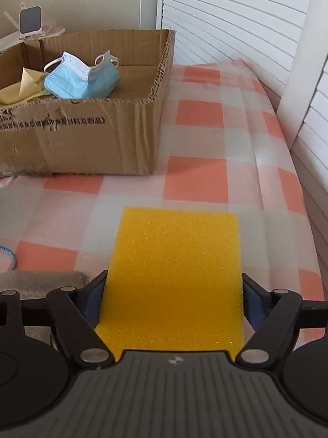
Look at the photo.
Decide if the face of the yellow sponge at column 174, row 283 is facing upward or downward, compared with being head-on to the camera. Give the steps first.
Normal (right, down, forward): x=-0.04, y=-0.59, z=-0.81
Result: upward
